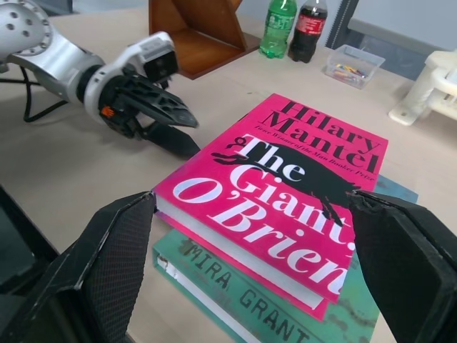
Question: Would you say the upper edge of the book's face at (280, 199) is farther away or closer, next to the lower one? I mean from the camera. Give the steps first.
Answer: Normal (right, down, forward): x=0.15, y=-0.70, z=-0.69
Result: farther away

